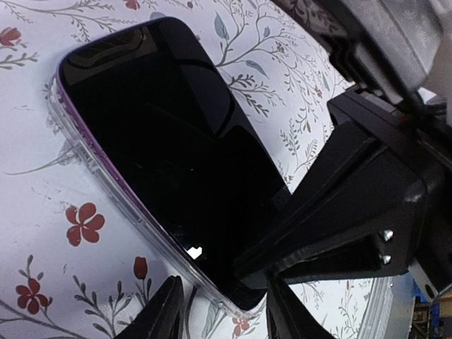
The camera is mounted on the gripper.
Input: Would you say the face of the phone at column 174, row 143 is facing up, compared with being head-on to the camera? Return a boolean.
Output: true
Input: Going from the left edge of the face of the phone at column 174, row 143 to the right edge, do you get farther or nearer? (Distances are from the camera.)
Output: farther
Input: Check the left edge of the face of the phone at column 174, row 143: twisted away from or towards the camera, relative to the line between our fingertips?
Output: towards
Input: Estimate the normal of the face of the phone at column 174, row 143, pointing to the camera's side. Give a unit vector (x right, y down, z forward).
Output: [0.62, -0.15, -0.77]
